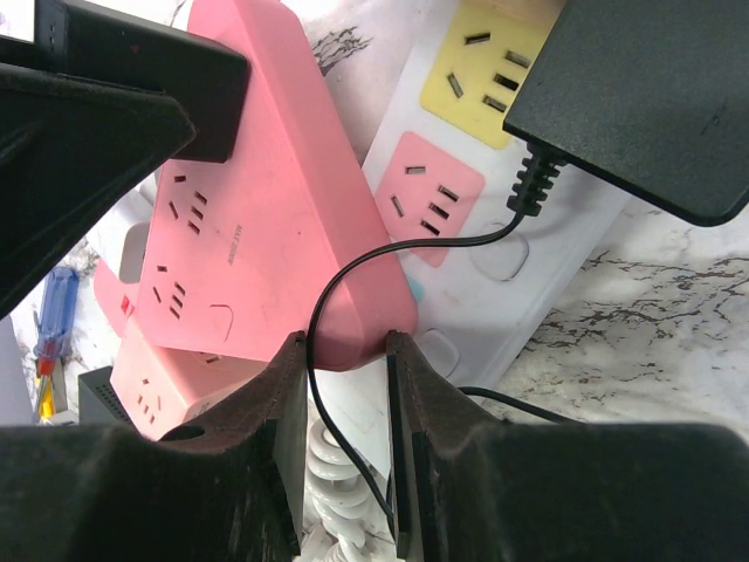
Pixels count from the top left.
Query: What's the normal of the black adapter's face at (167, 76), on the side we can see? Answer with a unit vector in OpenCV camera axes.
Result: x=0.73, y=0.45, z=-0.52
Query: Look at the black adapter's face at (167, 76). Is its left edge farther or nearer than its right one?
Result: Nearer.
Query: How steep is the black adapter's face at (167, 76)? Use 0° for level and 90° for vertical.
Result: 85°.
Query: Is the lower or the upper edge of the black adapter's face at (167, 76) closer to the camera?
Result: The upper edge.
